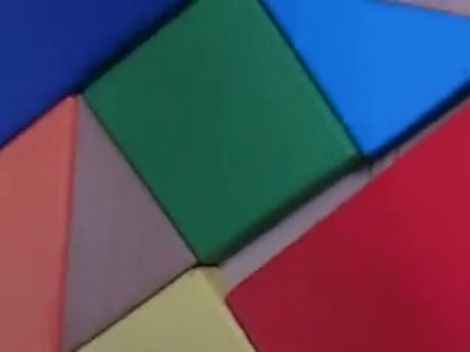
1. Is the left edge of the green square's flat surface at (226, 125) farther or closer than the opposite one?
Farther
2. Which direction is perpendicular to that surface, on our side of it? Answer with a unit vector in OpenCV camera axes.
[-0.47, -0.03, -0.88]
